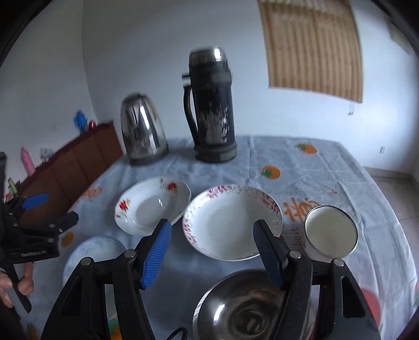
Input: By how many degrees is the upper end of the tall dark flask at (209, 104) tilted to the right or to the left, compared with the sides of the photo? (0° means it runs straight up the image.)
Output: 4 deg left
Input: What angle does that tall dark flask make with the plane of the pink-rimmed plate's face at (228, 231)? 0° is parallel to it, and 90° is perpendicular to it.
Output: 88 deg
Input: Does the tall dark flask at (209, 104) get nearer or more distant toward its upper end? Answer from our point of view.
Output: nearer
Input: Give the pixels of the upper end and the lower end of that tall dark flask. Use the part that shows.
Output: (206, 47) and (213, 163)
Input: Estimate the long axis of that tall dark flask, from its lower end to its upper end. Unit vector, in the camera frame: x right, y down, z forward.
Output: x=-0.07, y=-0.84, z=-0.53
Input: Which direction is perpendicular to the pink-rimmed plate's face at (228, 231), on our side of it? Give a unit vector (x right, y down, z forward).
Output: x=-0.11, y=-0.84, z=-0.54
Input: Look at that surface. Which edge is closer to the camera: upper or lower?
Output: lower
